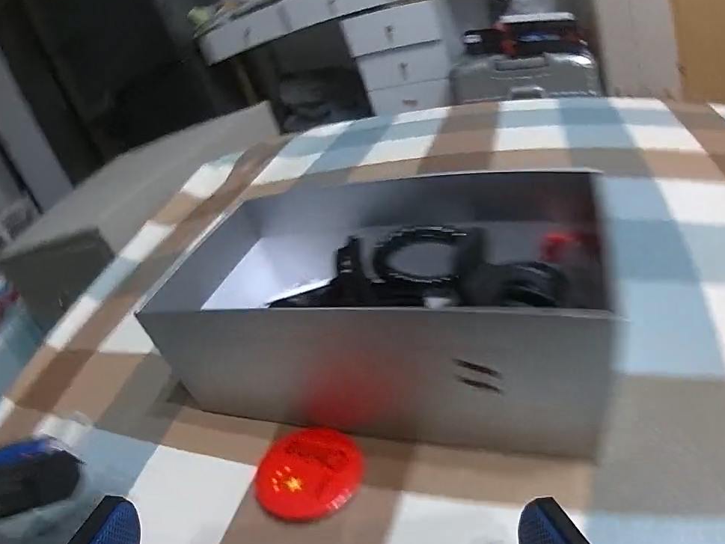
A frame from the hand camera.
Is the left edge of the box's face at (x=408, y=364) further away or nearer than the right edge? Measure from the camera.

further away

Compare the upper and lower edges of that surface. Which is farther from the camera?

lower

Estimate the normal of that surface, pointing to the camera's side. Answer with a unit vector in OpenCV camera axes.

(-0.32, 0.56, -0.76)

